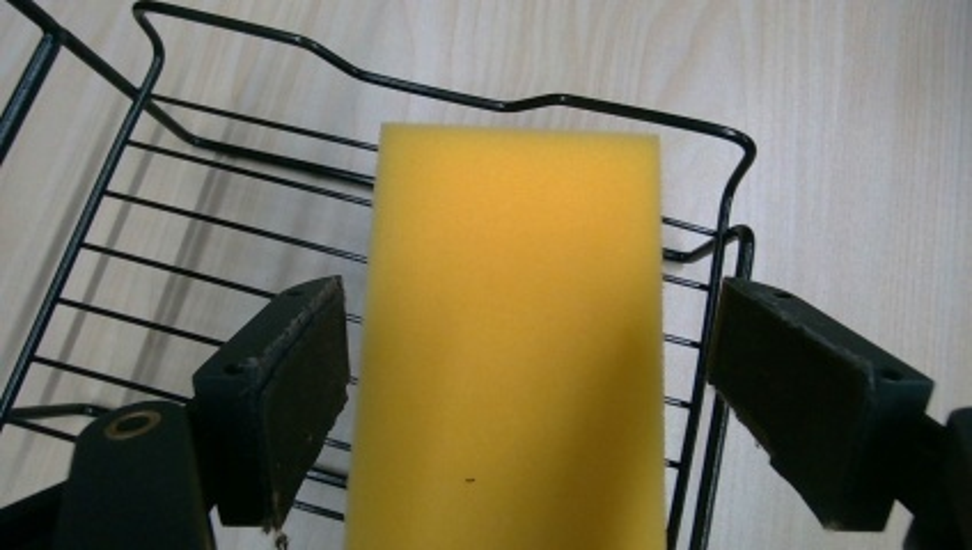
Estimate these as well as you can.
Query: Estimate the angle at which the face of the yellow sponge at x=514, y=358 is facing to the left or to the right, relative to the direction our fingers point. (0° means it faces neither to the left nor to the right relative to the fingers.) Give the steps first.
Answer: Normal (right, down, forward): x=0.01, y=-0.20, z=-0.98
Fingers: x=0.00, y=-0.30, z=0.95
Result: 0°.
